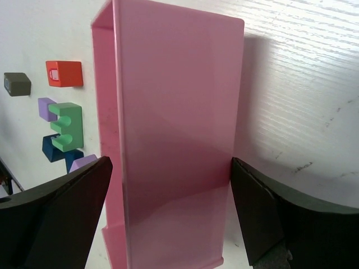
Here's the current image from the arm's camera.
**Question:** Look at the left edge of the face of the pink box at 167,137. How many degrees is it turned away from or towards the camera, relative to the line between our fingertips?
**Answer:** 26° towards

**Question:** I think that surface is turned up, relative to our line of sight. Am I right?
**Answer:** no

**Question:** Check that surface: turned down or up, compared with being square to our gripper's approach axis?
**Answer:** up

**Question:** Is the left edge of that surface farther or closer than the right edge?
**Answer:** closer

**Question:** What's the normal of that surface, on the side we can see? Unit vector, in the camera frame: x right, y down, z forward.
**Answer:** (0.43, 0.22, -0.87)

